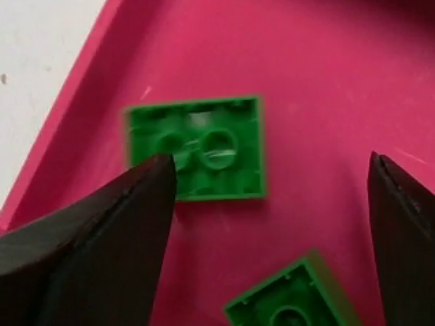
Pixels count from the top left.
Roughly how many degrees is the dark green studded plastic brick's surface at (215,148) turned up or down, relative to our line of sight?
3 degrees up
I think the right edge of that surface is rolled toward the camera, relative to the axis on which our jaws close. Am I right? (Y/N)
Y
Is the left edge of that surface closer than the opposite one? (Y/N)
N
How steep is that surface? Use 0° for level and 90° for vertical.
9 degrees
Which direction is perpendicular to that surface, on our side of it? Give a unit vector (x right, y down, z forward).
(-0.29, -0.02, -0.96)
